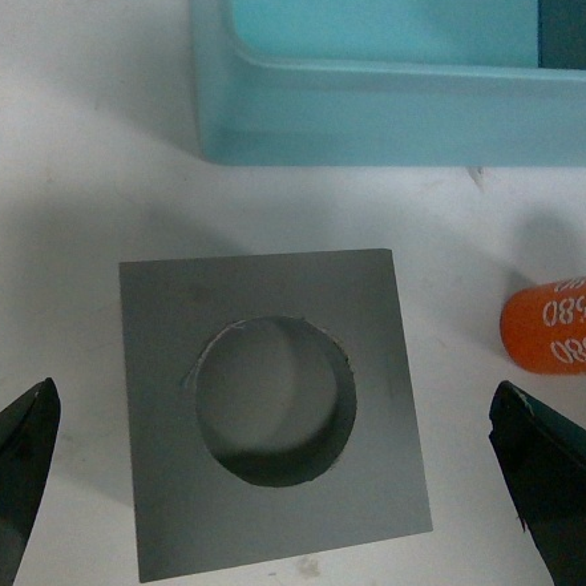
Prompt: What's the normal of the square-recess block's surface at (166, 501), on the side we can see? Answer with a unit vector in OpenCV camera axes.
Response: x=0.30, y=-0.16, z=-0.94

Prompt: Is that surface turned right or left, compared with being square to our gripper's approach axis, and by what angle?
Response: 11 deg right

